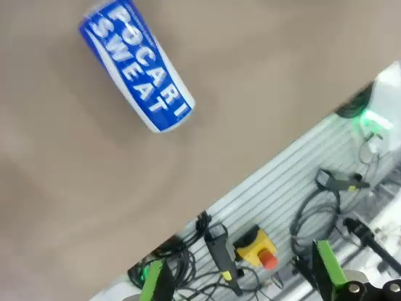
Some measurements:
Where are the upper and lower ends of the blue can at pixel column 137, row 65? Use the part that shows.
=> column 100, row 4 and column 176, row 126
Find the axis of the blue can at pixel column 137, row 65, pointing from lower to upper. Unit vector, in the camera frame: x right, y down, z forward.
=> x=-0.46, y=-0.73, z=-0.51
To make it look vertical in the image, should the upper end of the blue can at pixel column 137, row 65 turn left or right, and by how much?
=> turn it 32° right
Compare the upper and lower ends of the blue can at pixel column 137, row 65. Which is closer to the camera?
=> the upper end
